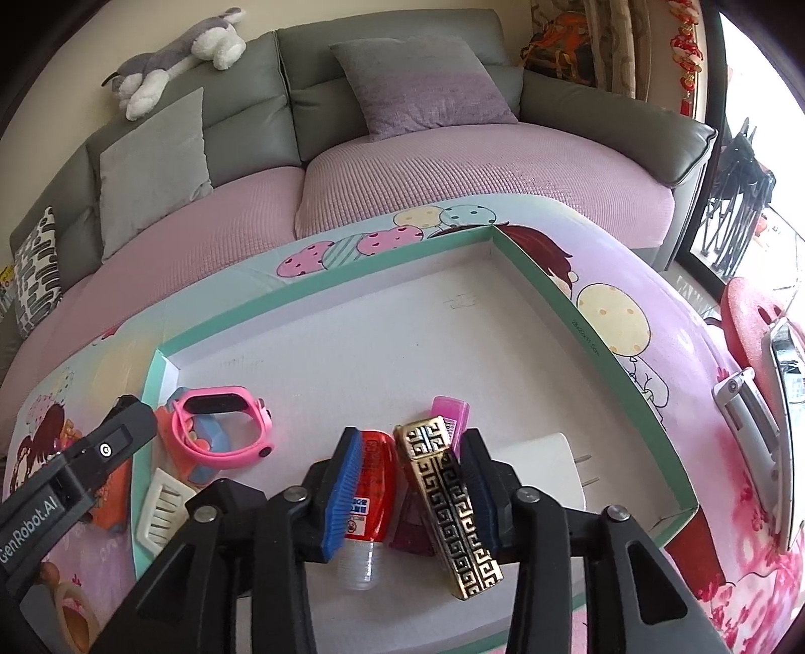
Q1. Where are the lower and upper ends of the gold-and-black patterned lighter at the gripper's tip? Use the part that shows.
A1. (480, 595) and (414, 420)

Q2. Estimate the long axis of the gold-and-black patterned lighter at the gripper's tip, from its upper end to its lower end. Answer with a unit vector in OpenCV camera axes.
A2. [0.32, 0.84, -0.44]

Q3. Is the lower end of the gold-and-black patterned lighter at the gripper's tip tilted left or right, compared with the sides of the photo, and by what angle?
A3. 21° right

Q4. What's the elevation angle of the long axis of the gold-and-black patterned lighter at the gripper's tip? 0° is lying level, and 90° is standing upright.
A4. 17°

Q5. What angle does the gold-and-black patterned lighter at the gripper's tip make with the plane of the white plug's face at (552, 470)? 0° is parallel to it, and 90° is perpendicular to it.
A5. 15°

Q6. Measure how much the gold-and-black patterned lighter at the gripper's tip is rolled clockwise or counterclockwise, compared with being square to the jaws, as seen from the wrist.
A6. 24° counterclockwise

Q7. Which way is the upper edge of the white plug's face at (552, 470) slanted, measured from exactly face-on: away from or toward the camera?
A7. away

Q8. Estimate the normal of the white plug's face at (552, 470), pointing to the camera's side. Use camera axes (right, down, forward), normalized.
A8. [-0.14, -0.65, -0.75]

